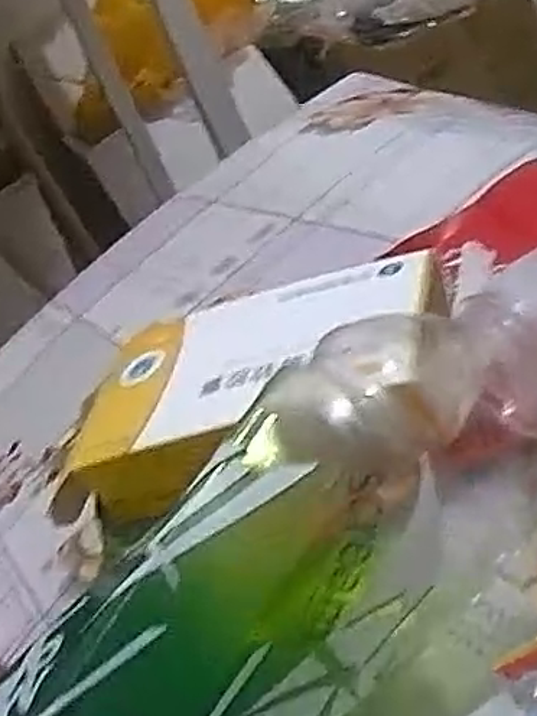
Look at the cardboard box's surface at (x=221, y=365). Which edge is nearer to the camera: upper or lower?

The lower edge

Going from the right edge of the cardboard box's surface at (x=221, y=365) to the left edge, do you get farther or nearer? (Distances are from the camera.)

Farther

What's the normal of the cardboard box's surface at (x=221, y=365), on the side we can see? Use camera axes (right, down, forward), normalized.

x=-0.40, y=-0.77, z=-0.50

